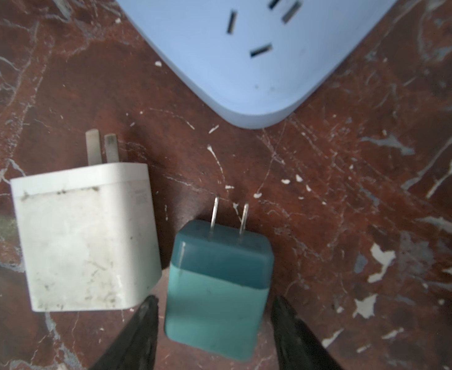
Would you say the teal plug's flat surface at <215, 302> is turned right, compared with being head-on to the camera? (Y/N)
N
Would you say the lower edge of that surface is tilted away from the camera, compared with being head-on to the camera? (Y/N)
Y
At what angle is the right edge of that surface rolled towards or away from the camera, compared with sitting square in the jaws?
Towards by 9°.
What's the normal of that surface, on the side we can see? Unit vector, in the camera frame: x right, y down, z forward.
(-0.08, 0.10, -0.99)
